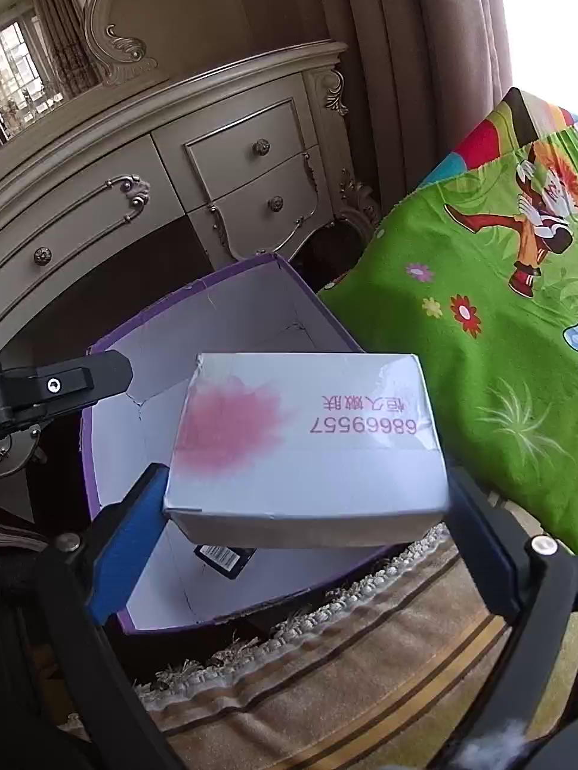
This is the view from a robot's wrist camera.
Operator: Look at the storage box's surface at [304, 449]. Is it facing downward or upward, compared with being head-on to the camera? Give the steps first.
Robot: Normal (right, down, forward): (-0.04, -0.61, -0.79)
Result: up
